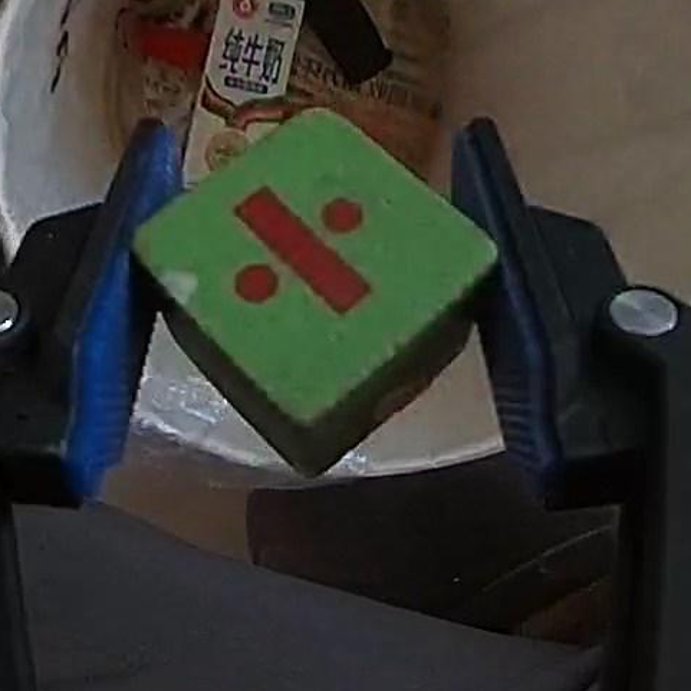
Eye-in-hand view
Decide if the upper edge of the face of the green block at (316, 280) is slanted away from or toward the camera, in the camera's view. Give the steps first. Normal (right, down, forward): x=0.01, y=-0.32, z=-0.95
Result: away from the camera
